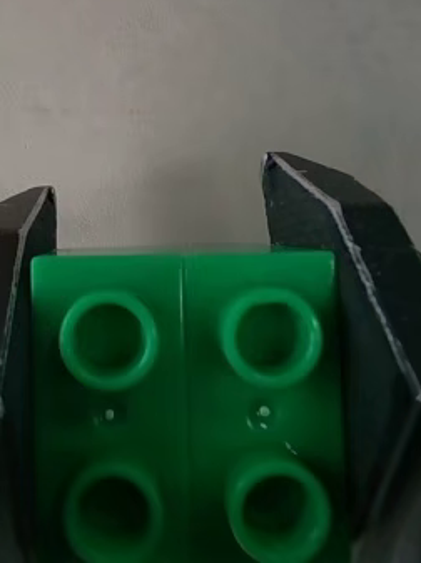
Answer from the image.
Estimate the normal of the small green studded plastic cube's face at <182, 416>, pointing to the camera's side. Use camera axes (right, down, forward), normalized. x=0.15, y=-0.02, z=-0.99
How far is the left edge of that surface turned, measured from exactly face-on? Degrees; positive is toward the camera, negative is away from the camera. 6
